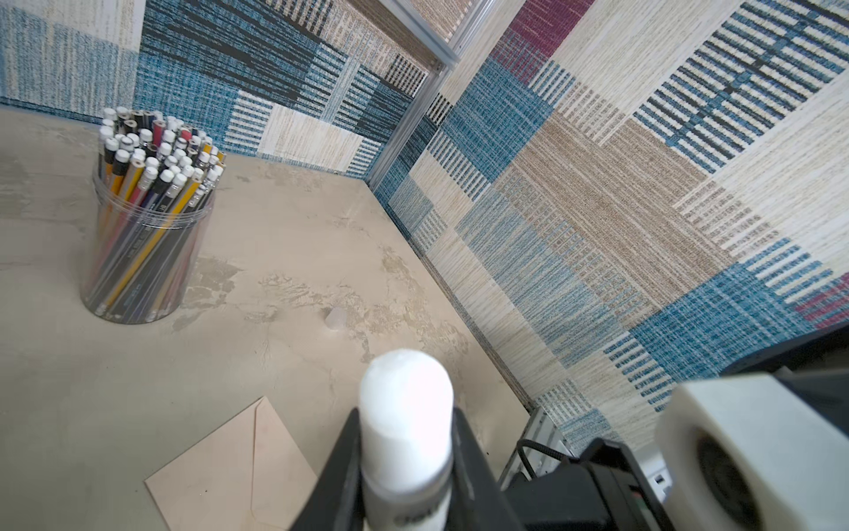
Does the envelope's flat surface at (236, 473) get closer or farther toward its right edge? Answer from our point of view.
Farther.
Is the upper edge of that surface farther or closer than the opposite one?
Farther.
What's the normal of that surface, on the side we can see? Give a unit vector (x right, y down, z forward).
[0.61, -0.65, -0.46]
